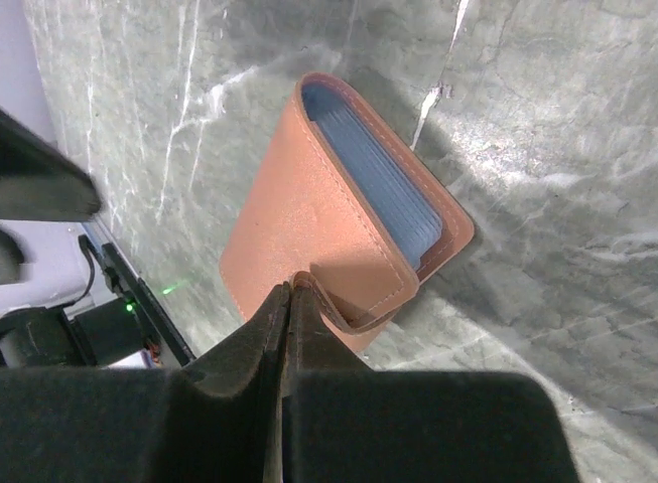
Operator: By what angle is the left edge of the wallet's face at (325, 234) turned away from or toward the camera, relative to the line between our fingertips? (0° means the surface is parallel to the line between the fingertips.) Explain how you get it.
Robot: Normal (right, down, forward): (-0.74, 0.24, -0.63)
Line between the fingertips: (1.00, 0.00, 0.04)
Result: Away by 50°
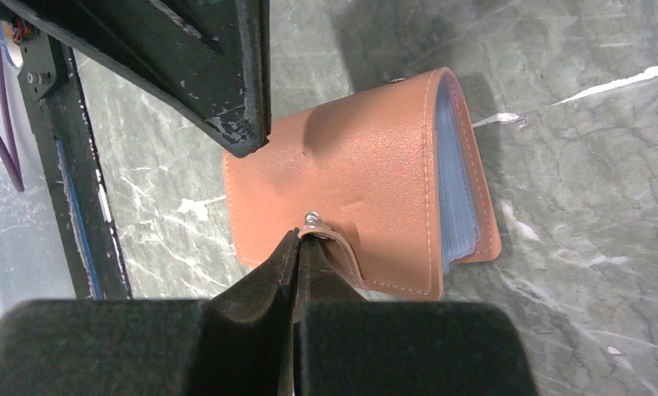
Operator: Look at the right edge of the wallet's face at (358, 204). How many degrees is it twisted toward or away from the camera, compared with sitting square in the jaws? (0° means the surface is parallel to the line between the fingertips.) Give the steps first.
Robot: Normal (right, down, forward): (-0.59, 0.17, -0.79)
Line between the fingertips: (1.00, 0.00, 0.03)
Result: Toward by 38°
